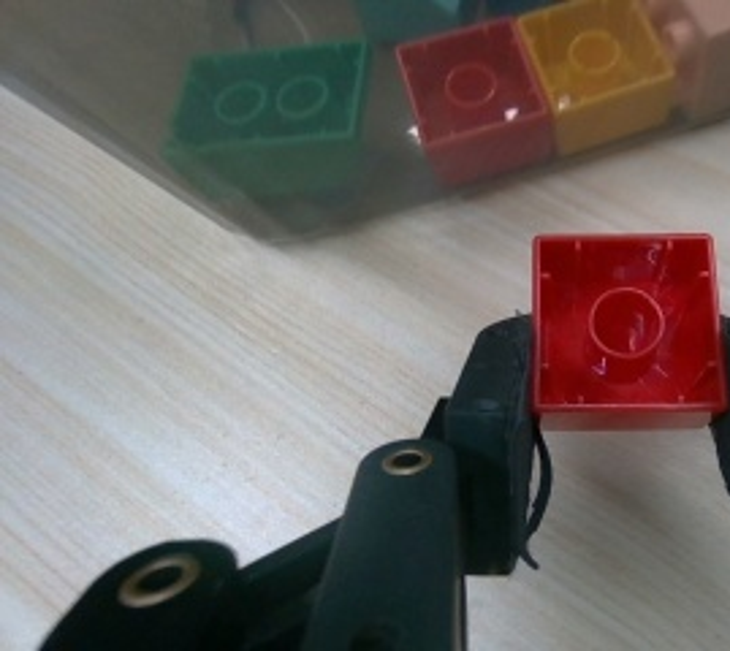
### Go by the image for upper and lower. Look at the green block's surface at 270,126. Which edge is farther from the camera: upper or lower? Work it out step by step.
Normal (right, down, forward): x=0.21, y=0.90, z=-0.38
Result: Lower.

